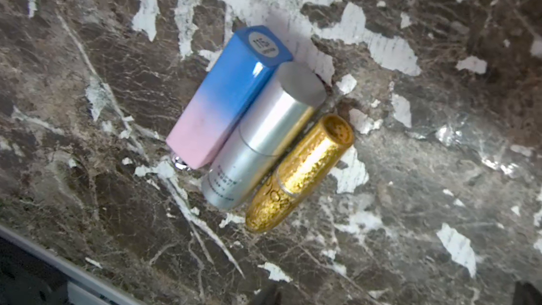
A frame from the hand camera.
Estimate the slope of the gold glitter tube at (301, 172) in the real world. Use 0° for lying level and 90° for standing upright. 4°
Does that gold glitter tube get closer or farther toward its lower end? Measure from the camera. farther
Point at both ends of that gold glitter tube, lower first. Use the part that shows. (249, 230) and (346, 121)
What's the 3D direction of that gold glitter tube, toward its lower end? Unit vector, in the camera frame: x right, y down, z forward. x=-0.49, y=0.59, z=0.65
